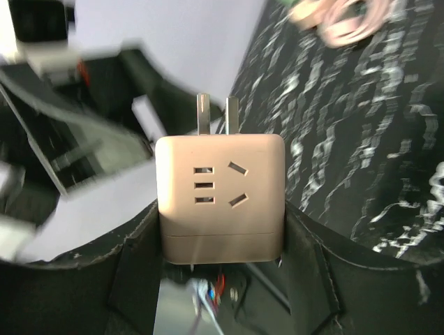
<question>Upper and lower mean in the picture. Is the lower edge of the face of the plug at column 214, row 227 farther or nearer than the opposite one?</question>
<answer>farther</answer>
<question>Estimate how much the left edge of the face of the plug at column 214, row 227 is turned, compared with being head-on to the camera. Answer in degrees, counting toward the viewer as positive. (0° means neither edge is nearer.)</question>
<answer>0</answer>
